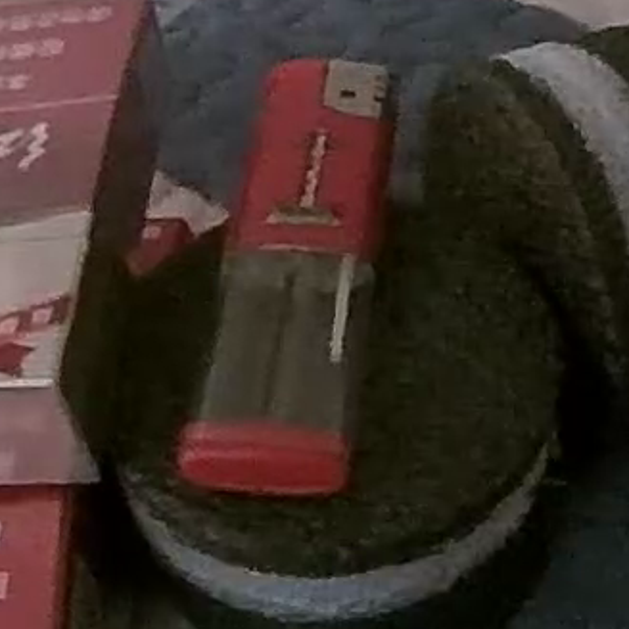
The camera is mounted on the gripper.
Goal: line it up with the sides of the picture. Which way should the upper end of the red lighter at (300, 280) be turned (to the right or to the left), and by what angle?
Turn it 8 degrees left
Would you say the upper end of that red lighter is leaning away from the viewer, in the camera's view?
Yes
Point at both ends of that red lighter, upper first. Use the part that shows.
(333, 56) and (269, 504)
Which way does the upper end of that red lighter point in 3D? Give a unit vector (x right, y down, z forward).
(0.10, -0.79, 0.60)
